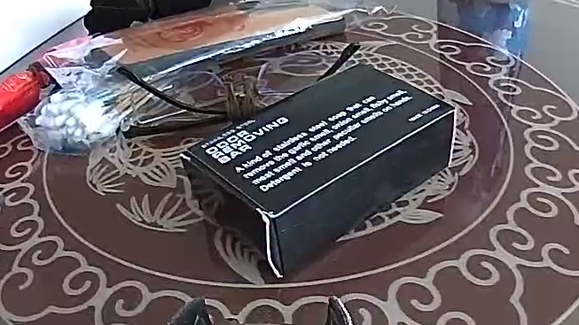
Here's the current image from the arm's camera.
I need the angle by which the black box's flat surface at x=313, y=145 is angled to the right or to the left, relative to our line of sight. 5° to the left
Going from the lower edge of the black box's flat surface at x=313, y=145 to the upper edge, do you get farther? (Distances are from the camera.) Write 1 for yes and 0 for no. 1
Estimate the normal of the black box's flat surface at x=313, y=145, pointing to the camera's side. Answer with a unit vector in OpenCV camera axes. x=-0.08, y=-0.78, z=-0.62
